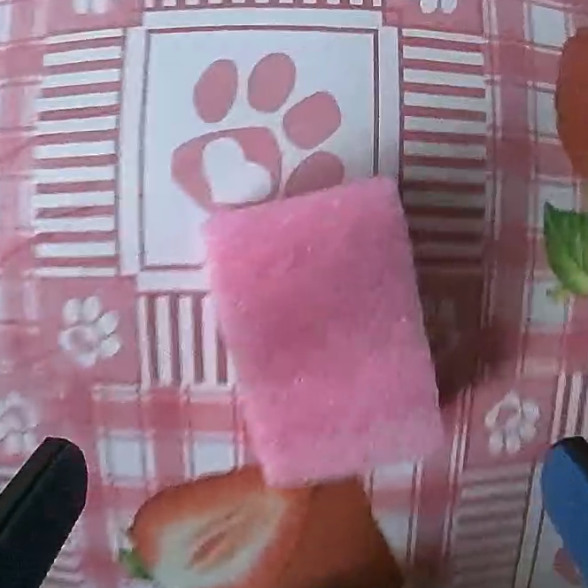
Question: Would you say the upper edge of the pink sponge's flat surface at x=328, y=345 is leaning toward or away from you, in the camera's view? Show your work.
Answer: Normal (right, down, forward): x=-0.04, y=0.21, z=-0.98
Result: Toward

